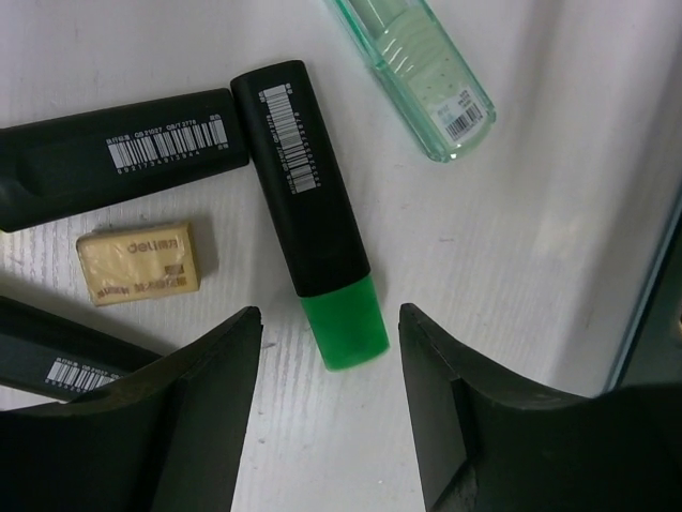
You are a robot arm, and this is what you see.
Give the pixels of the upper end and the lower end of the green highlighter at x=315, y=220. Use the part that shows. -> x=264, y=68 and x=363, y=362
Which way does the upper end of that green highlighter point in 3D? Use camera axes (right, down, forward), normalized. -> x=-0.30, y=-0.91, z=-0.28
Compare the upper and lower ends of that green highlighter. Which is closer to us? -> upper
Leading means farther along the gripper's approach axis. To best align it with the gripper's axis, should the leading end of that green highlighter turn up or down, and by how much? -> turn it down by 58°
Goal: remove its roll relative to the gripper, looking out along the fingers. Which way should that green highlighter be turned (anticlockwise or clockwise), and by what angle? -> turn it clockwise by 19°
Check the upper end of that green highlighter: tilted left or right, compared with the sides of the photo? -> left
